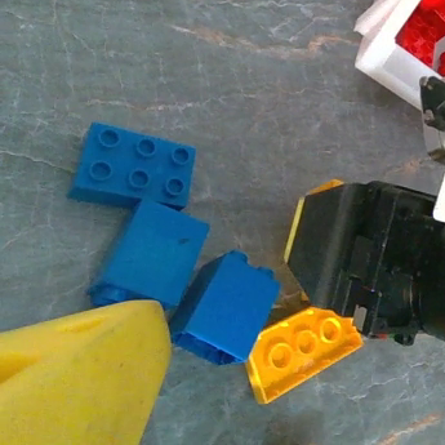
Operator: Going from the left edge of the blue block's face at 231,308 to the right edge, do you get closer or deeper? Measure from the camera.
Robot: Deeper
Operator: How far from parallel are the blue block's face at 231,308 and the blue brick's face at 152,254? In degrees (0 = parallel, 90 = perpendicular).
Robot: 1 deg
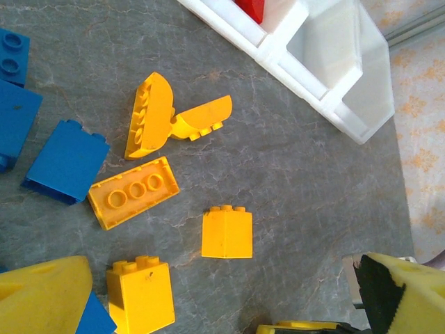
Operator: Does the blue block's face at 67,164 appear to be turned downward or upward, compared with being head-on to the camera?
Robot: Up
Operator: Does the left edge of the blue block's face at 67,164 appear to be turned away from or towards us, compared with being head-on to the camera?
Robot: Towards
